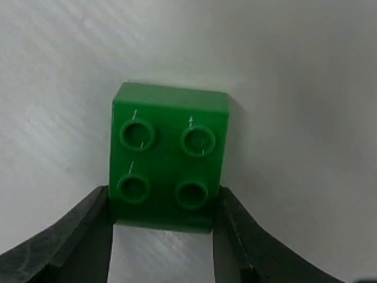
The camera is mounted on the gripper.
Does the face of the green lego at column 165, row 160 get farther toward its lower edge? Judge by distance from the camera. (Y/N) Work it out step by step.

Normal (right, down, forward): [-0.03, 0.39, -0.92]
Result: Y

